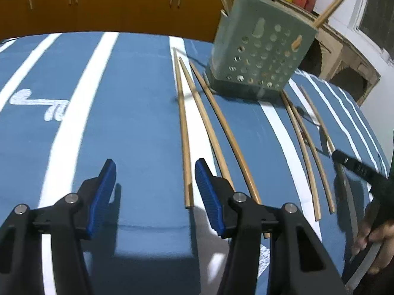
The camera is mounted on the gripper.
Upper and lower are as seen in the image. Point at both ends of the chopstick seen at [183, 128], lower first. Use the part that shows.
[189, 208] and [174, 48]
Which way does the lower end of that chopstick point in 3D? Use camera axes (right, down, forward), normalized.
[0.11, 0.84, -0.53]
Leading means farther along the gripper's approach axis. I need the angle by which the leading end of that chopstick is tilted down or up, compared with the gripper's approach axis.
33° up
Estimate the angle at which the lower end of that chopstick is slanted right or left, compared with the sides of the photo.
5° right
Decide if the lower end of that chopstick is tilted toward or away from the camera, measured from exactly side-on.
toward the camera
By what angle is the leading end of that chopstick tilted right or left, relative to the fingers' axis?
2° right
